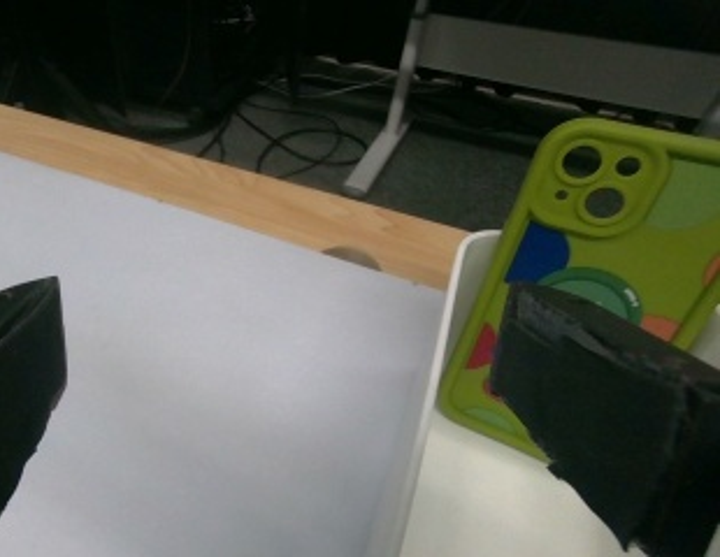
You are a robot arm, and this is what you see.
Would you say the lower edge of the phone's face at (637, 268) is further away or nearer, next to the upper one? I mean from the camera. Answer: Further away.
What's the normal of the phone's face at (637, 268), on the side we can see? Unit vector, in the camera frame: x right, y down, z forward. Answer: x=-0.24, y=0.39, z=-0.89
